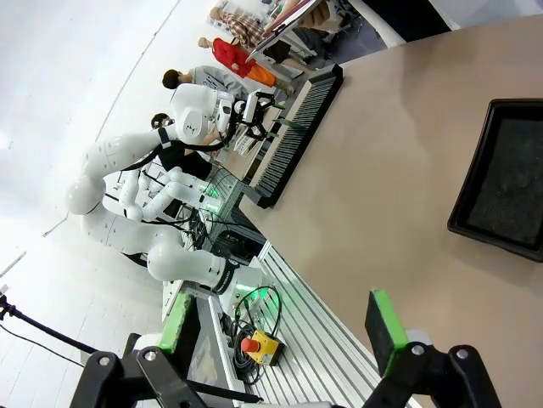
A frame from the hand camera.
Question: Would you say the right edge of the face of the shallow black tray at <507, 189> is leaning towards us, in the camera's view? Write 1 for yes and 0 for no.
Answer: 1

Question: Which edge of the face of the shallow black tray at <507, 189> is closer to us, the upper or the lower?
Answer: Lower.

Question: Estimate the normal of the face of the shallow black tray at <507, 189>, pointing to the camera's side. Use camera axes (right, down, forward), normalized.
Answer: (-0.82, -0.43, -0.36)

